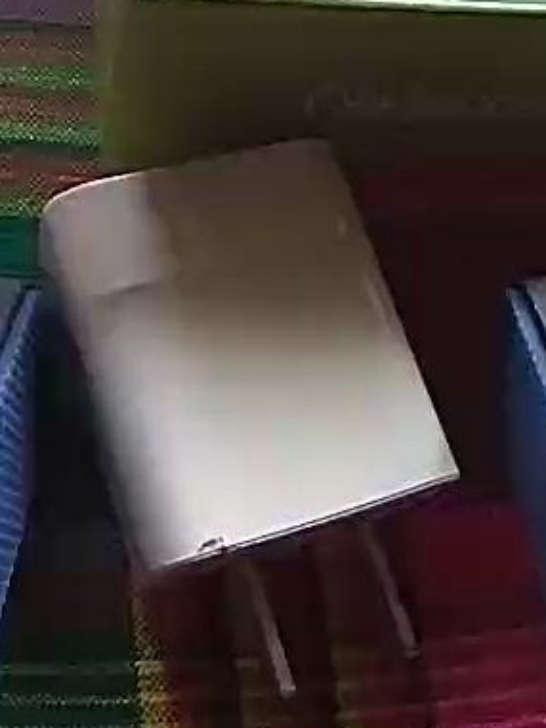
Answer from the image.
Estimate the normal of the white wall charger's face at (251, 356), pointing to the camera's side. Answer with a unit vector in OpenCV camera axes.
[0.22, -0.30, -0.93]
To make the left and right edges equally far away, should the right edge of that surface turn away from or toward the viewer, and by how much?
Turn it 12 deg toward the viewer.
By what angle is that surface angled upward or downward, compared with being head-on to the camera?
18 deg upward.
